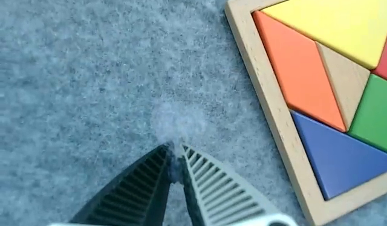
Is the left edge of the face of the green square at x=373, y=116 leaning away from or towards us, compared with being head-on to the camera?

towards

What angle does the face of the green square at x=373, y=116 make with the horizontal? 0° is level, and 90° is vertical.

3°

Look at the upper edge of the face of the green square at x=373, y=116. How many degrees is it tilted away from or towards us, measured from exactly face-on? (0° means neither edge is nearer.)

1° away

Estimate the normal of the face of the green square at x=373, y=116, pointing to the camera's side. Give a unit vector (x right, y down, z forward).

(0.11, -0.02, -0.99)

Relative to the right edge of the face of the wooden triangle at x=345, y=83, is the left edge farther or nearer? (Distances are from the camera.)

nearer

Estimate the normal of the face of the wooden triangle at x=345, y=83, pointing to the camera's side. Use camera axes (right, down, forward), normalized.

(0.13, -0.04, -0.99)

